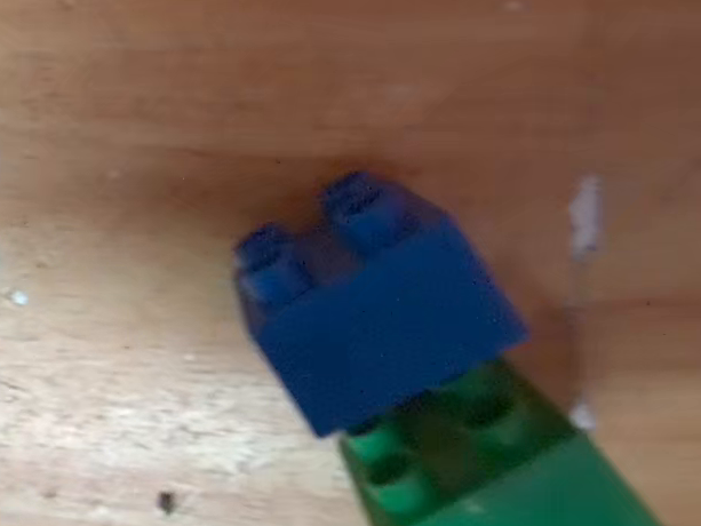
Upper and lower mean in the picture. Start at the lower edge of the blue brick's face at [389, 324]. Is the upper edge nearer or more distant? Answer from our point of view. nearer
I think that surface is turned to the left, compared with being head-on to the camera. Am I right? nope
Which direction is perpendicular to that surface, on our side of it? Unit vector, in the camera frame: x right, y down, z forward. [0.18, 0.20, -0.96]
